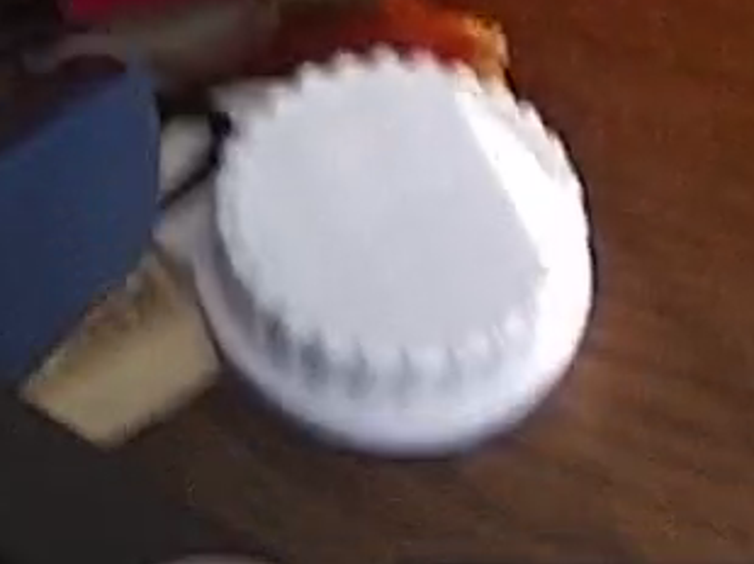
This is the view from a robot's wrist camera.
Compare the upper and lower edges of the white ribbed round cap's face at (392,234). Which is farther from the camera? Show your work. Normal (right, down, forward): (-0.06, -0.28, -0.96)
Result: the upper edge
